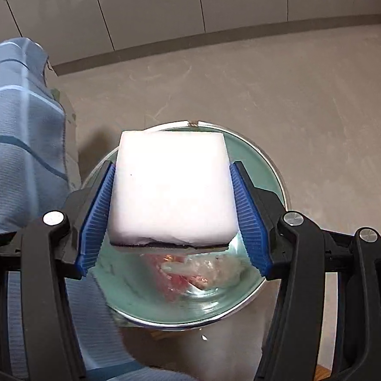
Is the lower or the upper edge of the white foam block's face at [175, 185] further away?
The upper edge
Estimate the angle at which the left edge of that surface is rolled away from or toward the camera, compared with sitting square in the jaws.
2° toward the camera
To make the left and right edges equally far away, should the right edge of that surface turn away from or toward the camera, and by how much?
Turn it 3° toward the camera
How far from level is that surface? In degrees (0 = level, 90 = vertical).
13°
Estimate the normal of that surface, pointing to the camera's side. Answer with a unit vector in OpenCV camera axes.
[0.09, -0.50, -0.86]
